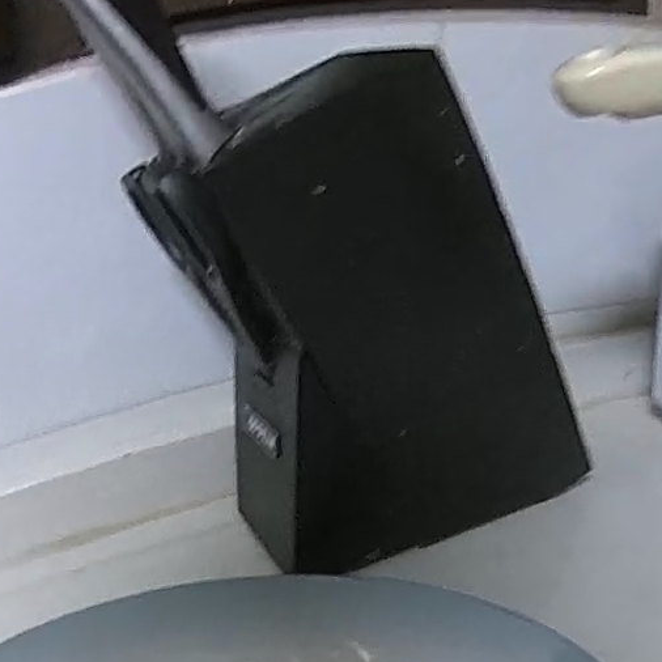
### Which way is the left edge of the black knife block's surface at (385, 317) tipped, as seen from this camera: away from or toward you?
toward

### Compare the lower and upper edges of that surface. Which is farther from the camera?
lower

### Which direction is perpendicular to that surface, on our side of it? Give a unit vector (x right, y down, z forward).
[0.39, 0.29, -0.87]

